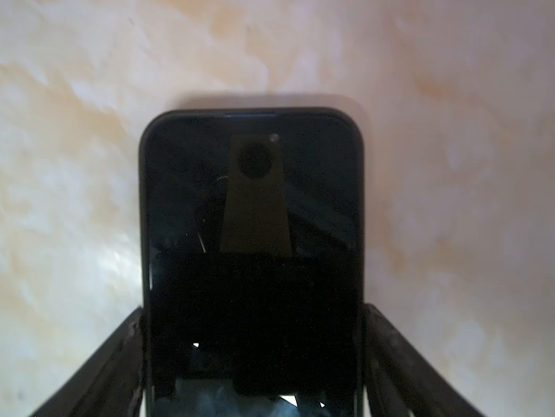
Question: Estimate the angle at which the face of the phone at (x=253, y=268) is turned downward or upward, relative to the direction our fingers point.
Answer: Up by 25°.

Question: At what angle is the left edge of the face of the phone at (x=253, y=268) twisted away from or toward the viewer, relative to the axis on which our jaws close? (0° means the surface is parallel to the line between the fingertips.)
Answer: 0°.

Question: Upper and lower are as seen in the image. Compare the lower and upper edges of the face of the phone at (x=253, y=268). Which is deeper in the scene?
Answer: Lower.

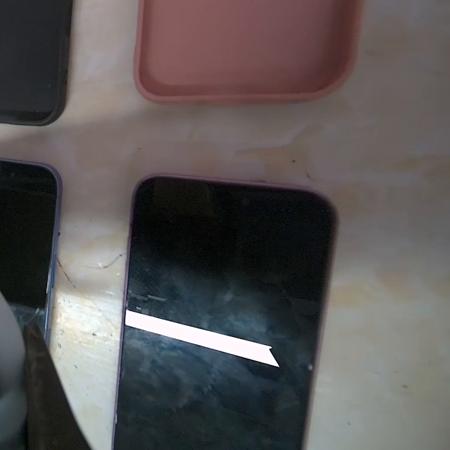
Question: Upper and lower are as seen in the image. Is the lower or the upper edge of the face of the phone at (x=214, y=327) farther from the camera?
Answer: Lower.

